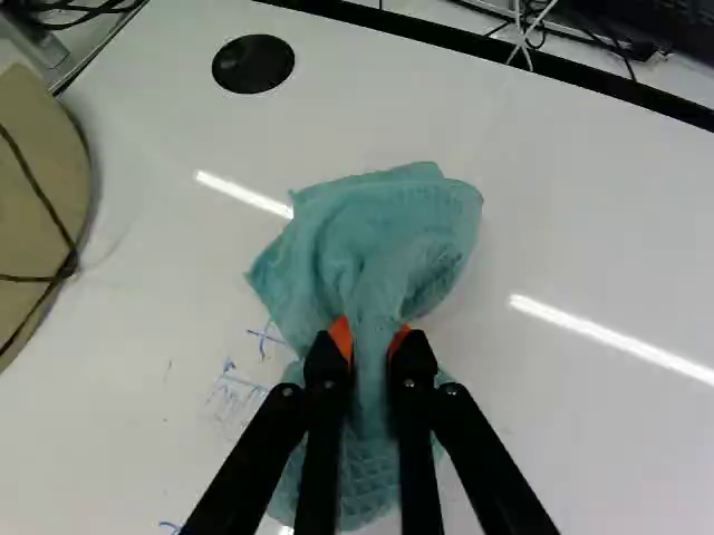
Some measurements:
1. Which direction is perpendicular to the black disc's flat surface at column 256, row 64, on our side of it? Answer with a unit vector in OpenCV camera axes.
x=-0.03, y=-0.30, z=-0.95
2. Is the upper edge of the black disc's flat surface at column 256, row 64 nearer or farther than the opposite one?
Farther
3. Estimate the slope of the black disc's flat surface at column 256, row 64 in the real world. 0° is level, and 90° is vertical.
1°
